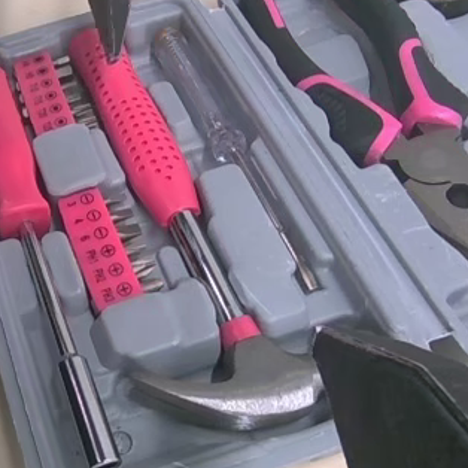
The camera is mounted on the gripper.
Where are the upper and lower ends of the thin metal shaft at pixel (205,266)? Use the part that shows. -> (175,214) and (235,318)
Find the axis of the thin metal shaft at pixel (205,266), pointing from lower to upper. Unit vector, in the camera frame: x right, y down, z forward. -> x=-0.46, y=-0.74, z=0.49
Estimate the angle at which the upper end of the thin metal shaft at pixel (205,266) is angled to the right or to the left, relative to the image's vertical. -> 30° to the left
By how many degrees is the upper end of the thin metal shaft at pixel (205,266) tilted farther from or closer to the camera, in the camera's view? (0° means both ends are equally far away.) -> 28° farther from the camera
